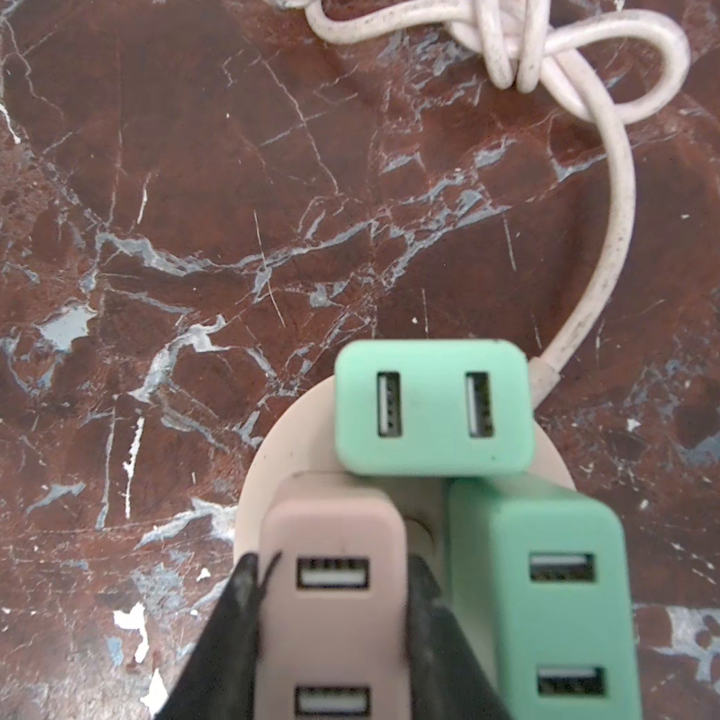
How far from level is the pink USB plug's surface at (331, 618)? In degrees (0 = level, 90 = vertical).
3 degrees.

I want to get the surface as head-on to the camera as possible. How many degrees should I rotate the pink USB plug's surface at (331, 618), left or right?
Turn it 1 degree left.

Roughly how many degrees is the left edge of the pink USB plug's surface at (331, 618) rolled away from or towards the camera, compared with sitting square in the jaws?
1 degree away.

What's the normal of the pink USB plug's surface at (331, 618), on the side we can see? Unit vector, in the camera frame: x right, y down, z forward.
x=0.07, y=-0.10, z=-0.99

